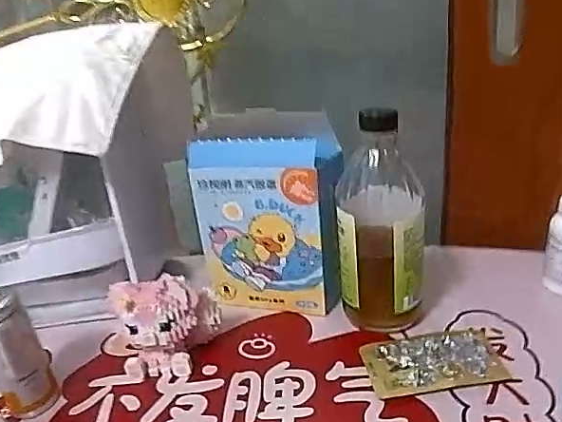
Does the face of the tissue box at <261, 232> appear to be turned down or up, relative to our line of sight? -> down
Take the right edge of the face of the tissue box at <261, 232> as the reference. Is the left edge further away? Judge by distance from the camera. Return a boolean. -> true
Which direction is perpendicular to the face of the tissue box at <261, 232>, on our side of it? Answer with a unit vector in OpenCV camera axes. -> (-0.36, 0.38, -0.85)
